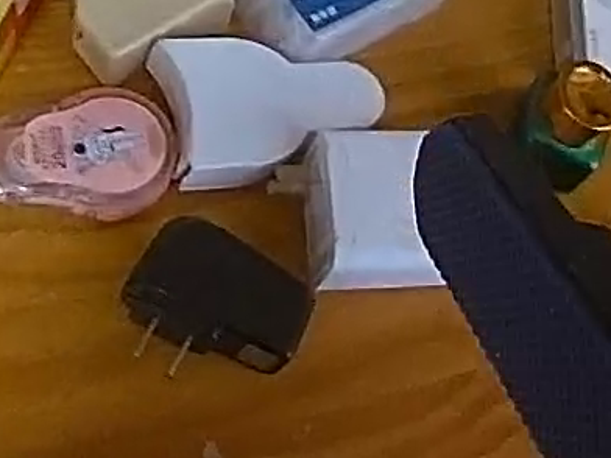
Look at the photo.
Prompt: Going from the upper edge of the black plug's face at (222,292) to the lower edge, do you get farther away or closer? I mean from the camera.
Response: Closer

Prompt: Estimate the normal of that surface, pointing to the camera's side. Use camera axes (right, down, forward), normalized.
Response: [0.33, -0.46, -0.82]

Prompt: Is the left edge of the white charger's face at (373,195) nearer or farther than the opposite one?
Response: Nearer

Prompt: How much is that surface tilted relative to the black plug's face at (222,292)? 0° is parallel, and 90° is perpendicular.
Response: 6°

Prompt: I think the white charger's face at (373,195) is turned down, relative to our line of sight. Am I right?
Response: No

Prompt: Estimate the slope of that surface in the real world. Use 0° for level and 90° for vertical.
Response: 3°

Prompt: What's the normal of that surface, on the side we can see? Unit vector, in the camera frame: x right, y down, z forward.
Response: [0.33, -0.36, -0.87]

